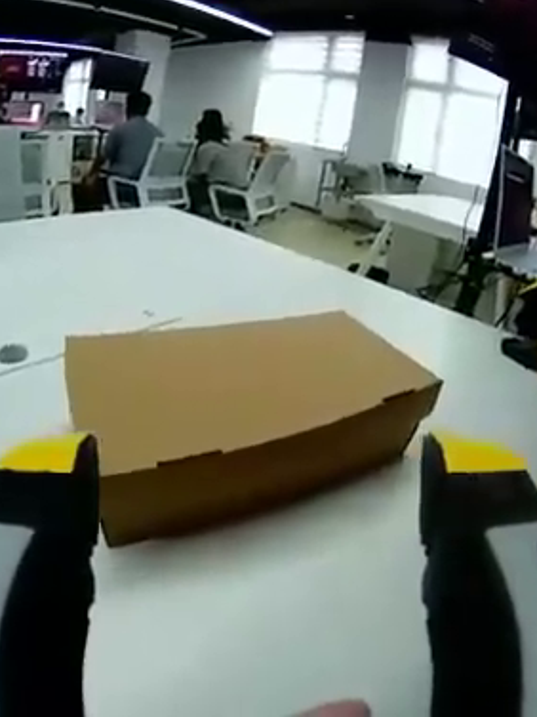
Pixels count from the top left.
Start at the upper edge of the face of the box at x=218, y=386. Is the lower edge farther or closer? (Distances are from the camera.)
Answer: Closer
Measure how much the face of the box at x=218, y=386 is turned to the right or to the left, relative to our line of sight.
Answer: Right by 10 degrees
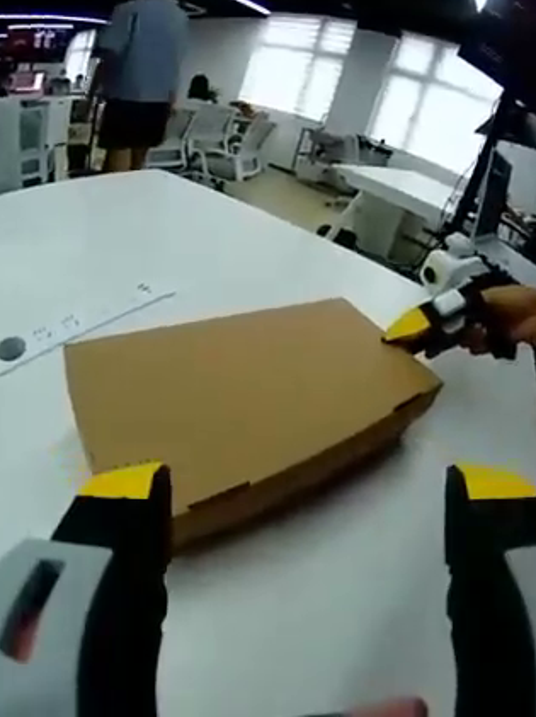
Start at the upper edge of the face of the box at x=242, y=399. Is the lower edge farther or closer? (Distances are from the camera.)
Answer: Closer
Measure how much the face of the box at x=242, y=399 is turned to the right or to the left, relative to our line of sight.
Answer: Right by 12 degrees
